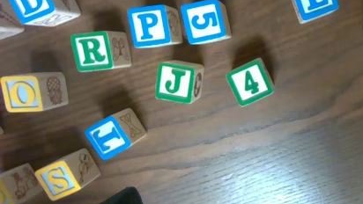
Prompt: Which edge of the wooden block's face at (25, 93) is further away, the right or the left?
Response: left

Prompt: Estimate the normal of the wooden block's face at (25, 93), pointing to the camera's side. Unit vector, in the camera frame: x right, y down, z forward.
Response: x=-0.31, y=0.19, z=-0.93

